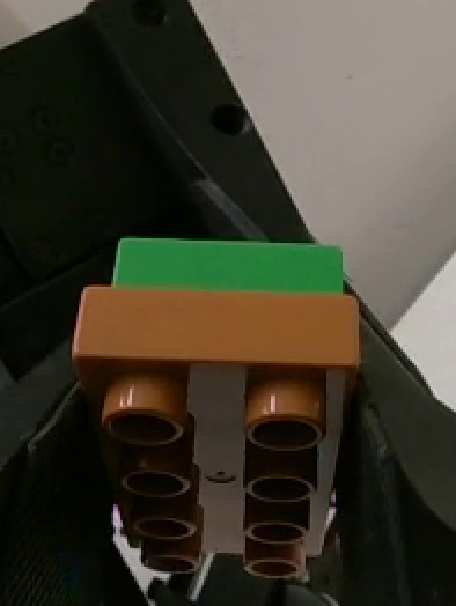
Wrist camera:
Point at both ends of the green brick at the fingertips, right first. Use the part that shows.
[342, 271] and [115, 260]
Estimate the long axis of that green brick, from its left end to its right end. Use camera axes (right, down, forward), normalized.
(1.00, 0.05, -0.02)
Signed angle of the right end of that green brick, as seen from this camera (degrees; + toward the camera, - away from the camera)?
1
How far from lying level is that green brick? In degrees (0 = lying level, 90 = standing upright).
54 deg
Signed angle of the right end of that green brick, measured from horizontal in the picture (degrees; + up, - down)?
-3
